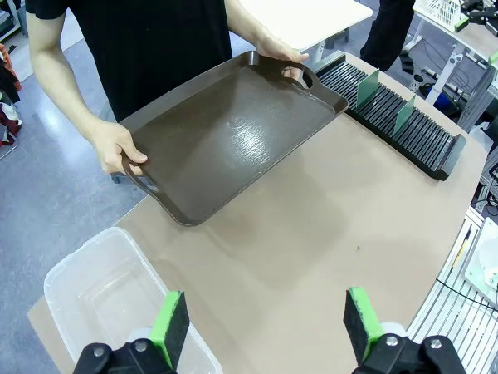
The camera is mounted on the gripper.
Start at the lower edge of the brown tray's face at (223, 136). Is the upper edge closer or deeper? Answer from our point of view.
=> deeper
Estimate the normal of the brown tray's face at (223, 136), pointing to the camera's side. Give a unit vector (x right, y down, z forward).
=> x=-0.03, y=-0.52, z=-0.85
